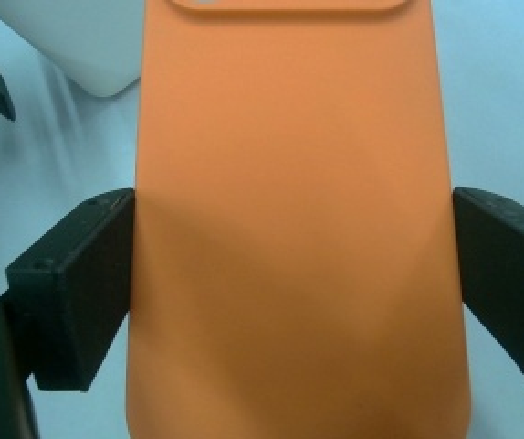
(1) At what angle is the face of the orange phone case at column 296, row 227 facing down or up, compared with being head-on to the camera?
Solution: up by 7°
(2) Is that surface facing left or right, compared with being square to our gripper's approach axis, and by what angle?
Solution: 0°
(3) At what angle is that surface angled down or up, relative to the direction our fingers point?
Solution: up by 27°
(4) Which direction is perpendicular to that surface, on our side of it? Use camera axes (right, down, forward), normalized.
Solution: [0.00, -0.15, -0.99]
